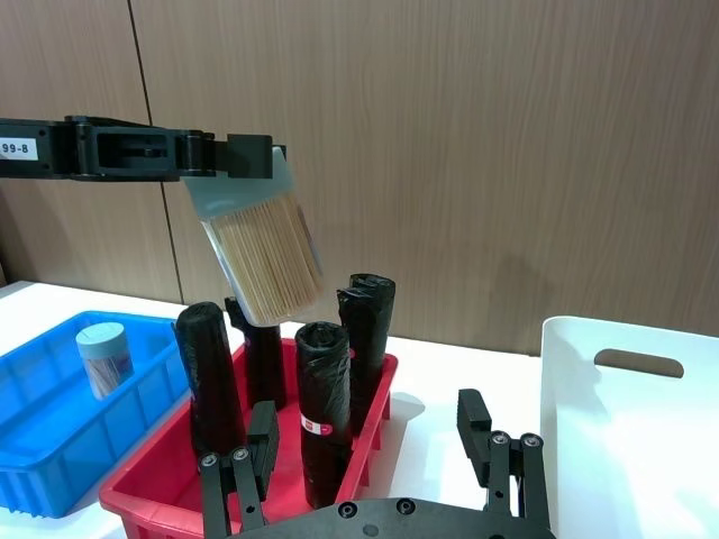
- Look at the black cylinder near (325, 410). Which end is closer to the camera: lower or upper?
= The upper end.
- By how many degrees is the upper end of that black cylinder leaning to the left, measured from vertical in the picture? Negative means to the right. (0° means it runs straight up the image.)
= 0
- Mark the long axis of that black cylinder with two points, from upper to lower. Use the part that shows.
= (324, 322) and (325, 507)
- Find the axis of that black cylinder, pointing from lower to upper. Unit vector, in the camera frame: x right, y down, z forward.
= x=0.03, y=-0.94, z=-0.35
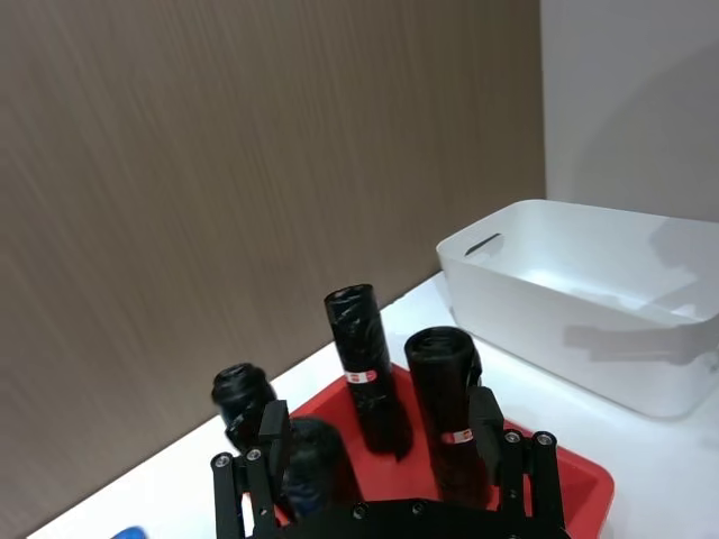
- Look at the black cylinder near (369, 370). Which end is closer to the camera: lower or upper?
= The upper end.
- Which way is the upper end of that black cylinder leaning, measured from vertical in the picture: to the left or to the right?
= To the left.
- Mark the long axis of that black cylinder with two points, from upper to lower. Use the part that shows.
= (346, 287) and (393, 460)
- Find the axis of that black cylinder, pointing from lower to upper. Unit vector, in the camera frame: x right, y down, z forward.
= x=-0.24, y=-0.92, z=-0.32
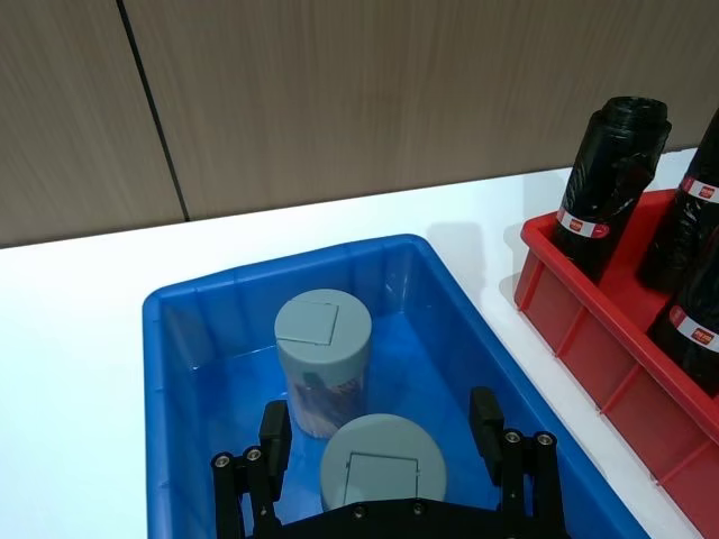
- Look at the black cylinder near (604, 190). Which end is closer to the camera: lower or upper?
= The upper end.
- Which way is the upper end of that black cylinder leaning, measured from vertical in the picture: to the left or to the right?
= To the right.
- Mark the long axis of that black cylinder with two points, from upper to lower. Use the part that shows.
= (643, 98) and (569, 272)
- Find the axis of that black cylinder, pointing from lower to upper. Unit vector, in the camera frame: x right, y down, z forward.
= x=0.02, y=-0.76, z=-0.65
